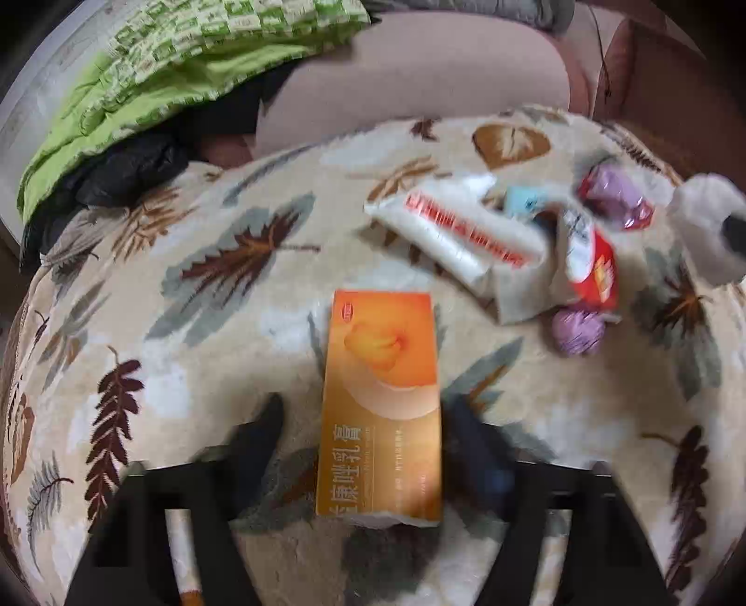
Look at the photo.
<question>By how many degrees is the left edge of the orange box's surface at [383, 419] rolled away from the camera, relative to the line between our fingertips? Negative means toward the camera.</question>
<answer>1</answer>
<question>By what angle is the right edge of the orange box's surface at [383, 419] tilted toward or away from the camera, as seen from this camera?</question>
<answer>Away by 3°</answer>
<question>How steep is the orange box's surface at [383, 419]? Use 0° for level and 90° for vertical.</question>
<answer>8°</answer>
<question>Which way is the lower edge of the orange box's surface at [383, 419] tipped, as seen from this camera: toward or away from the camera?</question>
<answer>Toward</answer>
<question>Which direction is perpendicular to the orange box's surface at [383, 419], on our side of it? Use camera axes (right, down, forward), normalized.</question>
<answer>[0.02, -0.57, -0.82]</answer>
